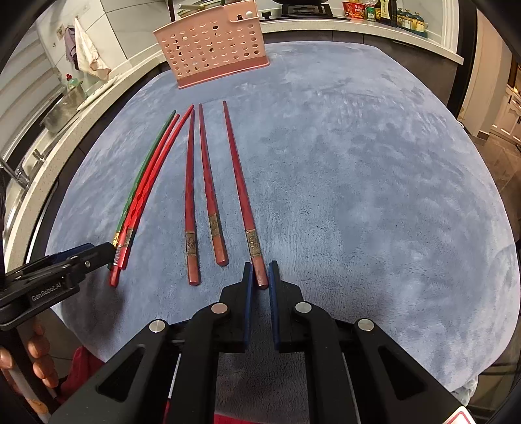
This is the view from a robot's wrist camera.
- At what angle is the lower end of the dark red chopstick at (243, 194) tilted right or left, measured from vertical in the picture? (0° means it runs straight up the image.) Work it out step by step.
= Ends: lower (263, 288); upper (224, 101)
Result: 12° right
